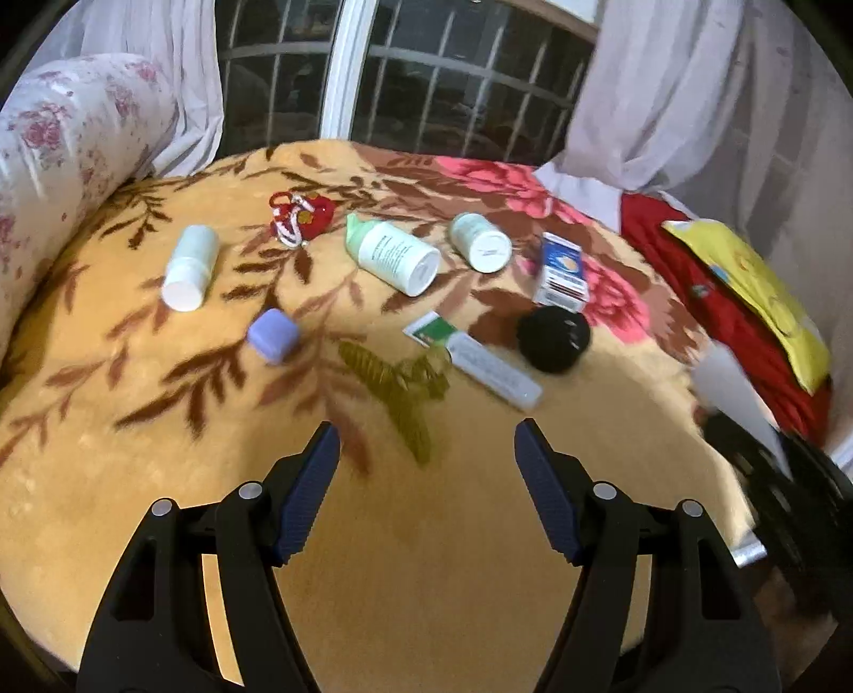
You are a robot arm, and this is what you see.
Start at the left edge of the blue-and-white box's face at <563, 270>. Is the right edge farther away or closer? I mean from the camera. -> Farther away
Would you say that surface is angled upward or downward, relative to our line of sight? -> Up
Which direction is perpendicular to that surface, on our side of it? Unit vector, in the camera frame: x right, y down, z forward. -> [0.15, -0.63, -0.77]
